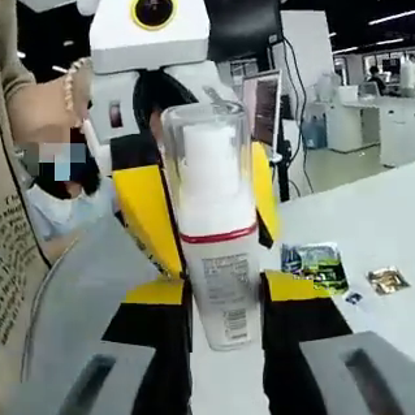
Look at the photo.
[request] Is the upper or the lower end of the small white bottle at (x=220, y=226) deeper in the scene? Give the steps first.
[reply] Ends: upper (x=206, y=102); lower (x=235, y=348)
Axis, lower to upper (right, down, forward): (-0.11, -0.90, -0.43)
Result: lower
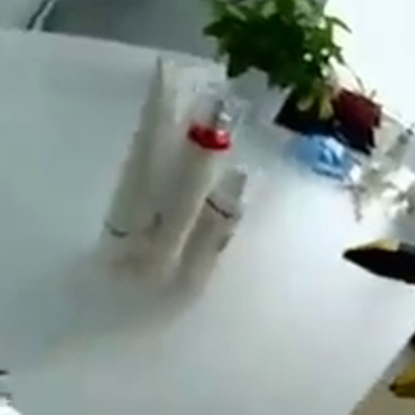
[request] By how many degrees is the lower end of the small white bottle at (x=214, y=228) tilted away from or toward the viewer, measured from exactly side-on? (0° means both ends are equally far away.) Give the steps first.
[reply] Ends: lower (x=184, y=286); upper (x=241, y=169)
Axis, upper to lower (right, down, forward): (-0.39, 0.84, 0.38)
Result: away by 25 degrees
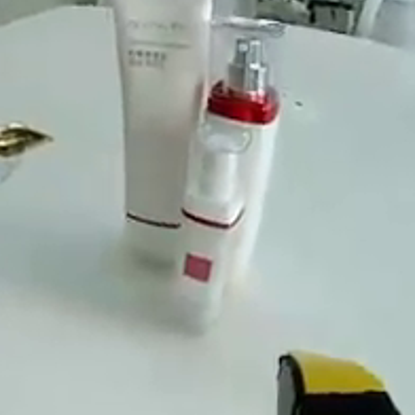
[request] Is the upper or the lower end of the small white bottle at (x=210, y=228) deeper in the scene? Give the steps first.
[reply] Ends: upper (x=219, y=127); lower (x=194, y=329)
Axis, lower to upper (right, down, forward): (0.09, -0.88, -0.47)
Result: lower
